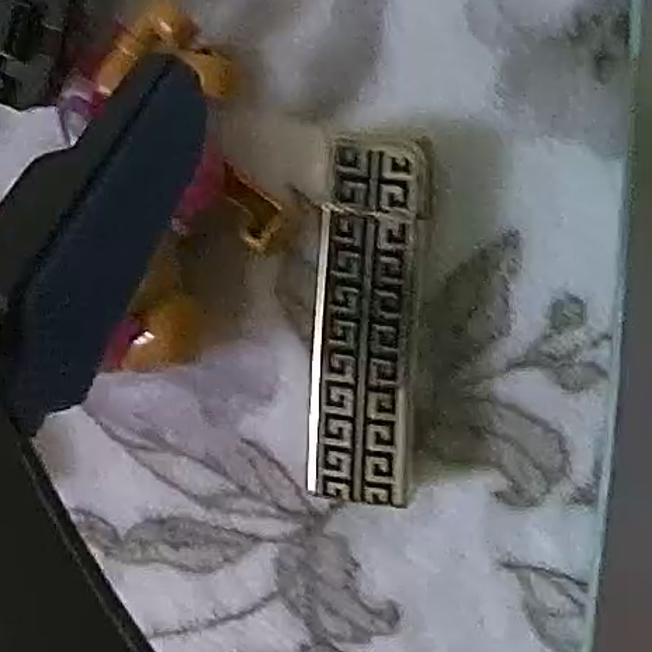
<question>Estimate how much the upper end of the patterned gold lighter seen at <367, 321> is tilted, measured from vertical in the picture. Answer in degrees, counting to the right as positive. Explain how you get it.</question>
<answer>Ends: upper <381, 135>; lower <356, 505>
Result: 4</answer>
